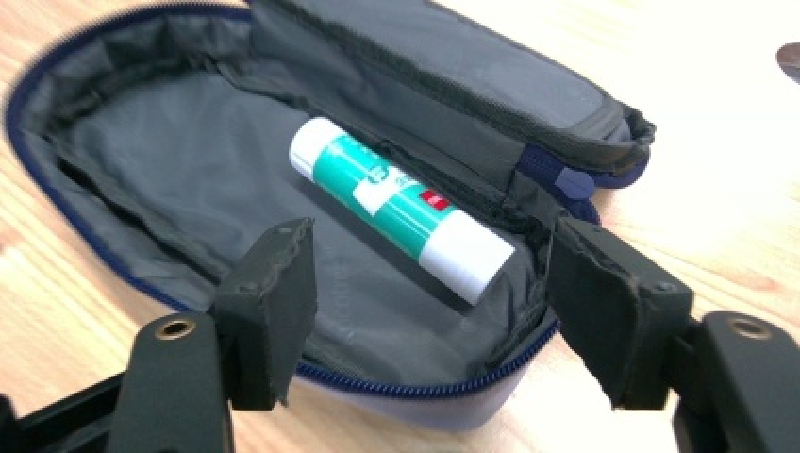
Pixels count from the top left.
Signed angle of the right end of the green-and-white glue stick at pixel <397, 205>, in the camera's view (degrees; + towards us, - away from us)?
23

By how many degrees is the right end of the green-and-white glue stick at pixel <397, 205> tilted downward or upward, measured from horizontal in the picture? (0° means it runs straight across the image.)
36 degrees downward

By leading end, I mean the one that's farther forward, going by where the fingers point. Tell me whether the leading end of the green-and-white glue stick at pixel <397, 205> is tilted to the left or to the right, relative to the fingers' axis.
to the left

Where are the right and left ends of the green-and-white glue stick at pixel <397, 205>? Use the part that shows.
<495, 277> and <296, 133>

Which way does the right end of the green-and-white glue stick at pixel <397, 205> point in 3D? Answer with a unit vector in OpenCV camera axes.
[0.76, 0.57, -0.32]

